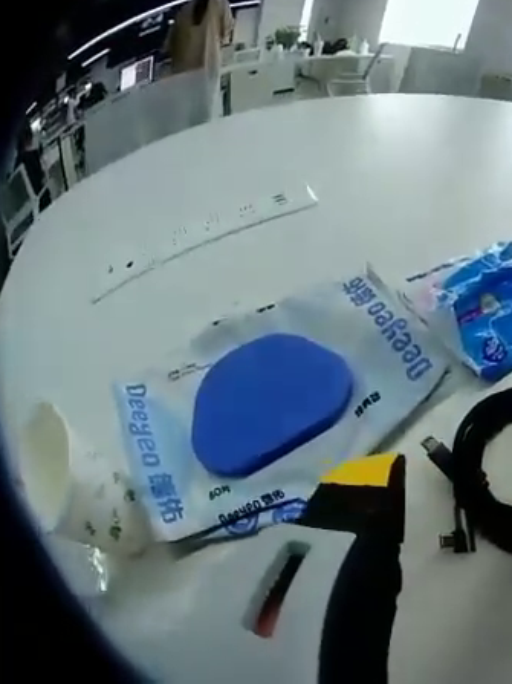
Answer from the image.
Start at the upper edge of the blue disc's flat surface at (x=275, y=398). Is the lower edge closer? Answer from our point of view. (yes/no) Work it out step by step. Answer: Normal (right, down, forward): [-0.29, -0.56, -0.77]
Result: Yes.
